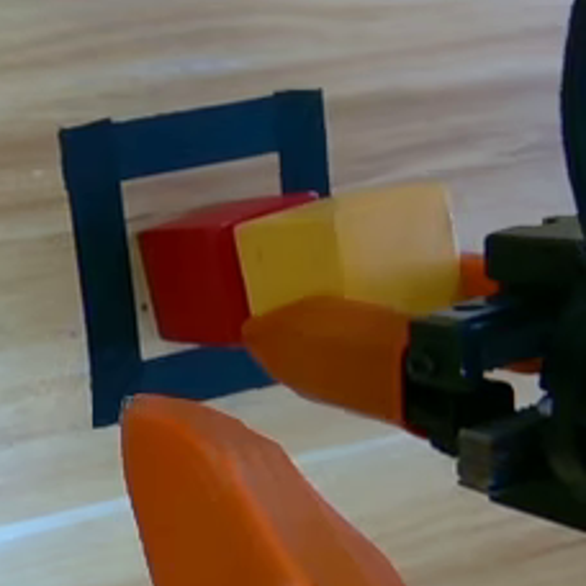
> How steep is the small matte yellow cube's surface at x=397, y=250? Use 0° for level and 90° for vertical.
2°.
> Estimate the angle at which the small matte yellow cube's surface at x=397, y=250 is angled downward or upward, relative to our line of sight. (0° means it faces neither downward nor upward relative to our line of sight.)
0°.
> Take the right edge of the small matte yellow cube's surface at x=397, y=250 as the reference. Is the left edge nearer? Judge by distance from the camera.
Yes.
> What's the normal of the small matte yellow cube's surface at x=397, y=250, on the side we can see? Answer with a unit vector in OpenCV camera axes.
(0.60, 0.03, -0.80)
